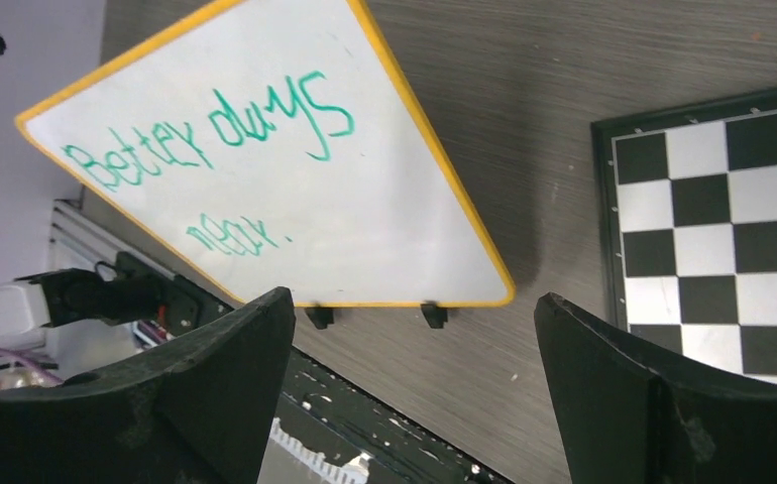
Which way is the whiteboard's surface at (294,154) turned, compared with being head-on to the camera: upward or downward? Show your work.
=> Normal (right, down, forward): x=-0.32, y=0.77, z=-0.55
Result: downward
